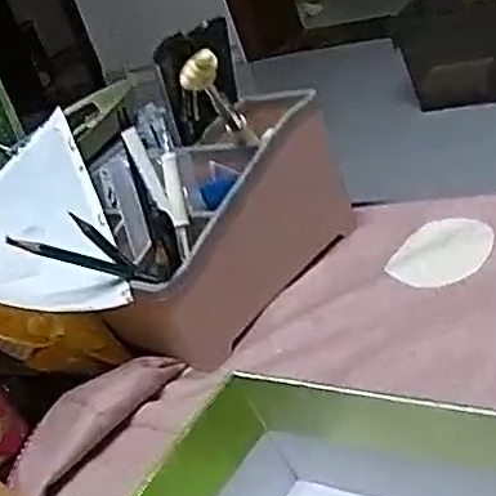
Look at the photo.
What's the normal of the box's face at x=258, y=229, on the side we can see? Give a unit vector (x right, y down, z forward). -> x=0.67, y=0.11, z=-0.73
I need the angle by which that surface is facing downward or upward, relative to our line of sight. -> down by 8°
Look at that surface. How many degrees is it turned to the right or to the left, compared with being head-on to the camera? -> right by 43°
